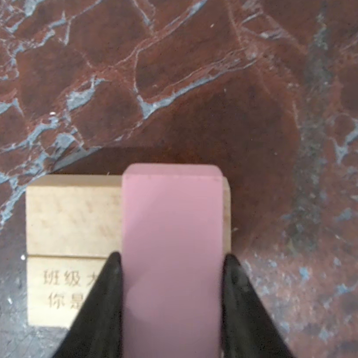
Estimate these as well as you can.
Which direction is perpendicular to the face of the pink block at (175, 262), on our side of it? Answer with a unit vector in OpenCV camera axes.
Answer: (-0.03, 0.23, -0.97)
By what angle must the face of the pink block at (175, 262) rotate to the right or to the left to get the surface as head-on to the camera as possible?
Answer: turn it 3° to the right
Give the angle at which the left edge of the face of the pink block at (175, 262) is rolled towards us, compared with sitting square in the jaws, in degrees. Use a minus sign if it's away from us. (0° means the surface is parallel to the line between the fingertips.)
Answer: -4
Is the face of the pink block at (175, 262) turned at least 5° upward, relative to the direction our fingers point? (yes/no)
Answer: yes
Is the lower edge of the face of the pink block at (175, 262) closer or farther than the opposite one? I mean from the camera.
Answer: farther
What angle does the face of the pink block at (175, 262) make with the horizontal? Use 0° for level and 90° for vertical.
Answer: 2°
